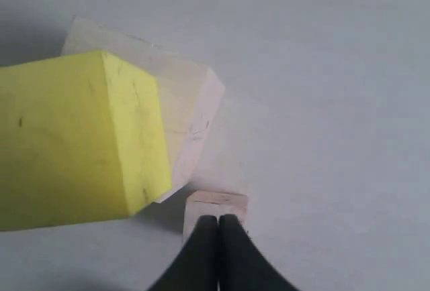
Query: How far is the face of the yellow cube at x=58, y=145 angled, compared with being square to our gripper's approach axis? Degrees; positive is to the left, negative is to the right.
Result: 8
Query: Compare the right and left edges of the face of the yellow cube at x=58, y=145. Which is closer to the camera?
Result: right
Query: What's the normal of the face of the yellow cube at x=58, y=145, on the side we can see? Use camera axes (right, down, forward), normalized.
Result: x=-0.12, y=0.04, z=-0.99
